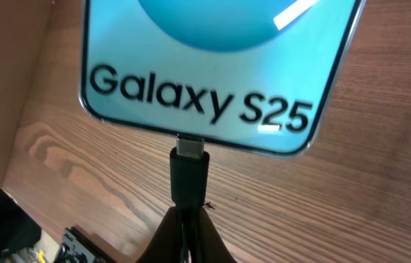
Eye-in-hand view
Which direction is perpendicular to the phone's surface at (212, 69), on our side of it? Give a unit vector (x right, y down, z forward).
[-0.06, 0.24, -0.97]
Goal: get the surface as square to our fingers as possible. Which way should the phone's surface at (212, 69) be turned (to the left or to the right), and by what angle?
Turn it right by 8°.
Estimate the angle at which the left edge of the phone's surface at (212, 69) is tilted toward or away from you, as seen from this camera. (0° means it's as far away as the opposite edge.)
Away by 2°.
